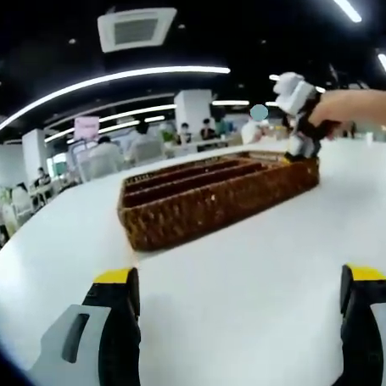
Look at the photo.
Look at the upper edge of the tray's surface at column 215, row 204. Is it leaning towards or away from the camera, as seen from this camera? towards the camera
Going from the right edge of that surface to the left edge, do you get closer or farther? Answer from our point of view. closer
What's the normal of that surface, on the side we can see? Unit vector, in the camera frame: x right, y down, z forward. (0.34, 0.19, -0.92)
